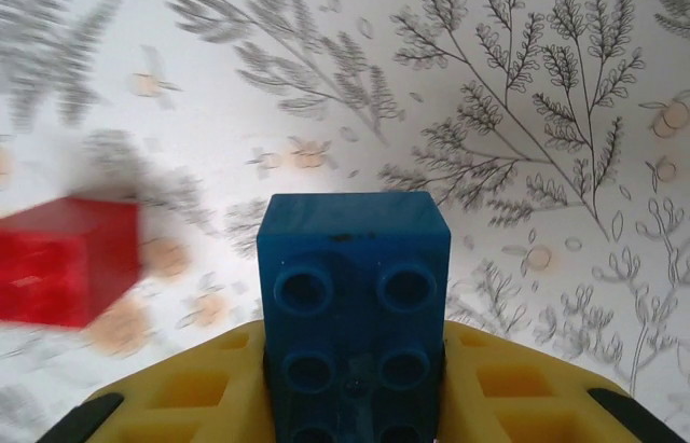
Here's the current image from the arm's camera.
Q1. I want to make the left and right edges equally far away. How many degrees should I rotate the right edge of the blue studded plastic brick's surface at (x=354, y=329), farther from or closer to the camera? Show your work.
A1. Normal (right, down, forward): [0.01, 0.31, -0.95]
Result: Turn it closer to the camera by 2°.

